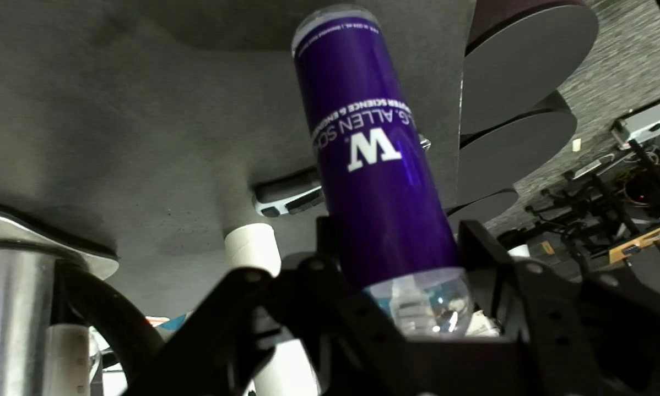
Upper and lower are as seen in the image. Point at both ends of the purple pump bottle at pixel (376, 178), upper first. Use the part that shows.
(325, 7) and (426, 346)
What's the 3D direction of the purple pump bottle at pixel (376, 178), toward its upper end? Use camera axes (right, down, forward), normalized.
(-0.22, -0.91, 0.36)
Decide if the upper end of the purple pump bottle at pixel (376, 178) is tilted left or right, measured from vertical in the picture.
left
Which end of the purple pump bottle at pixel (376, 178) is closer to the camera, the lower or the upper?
lower
